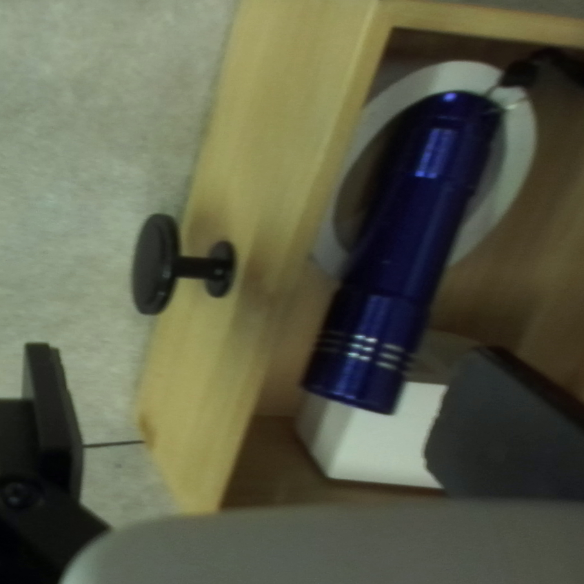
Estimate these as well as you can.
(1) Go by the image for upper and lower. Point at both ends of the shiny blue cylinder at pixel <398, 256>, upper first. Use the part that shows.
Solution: <461, 91> and <343, 403>
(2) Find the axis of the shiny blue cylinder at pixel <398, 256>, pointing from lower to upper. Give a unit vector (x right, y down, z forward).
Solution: x=0.30, y=-0.94, z=0.16
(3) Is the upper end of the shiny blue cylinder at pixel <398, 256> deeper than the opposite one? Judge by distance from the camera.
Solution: Yes
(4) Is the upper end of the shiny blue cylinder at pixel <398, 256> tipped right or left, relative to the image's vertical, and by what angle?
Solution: 21° right
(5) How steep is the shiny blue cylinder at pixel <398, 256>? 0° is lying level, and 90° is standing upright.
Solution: 20°
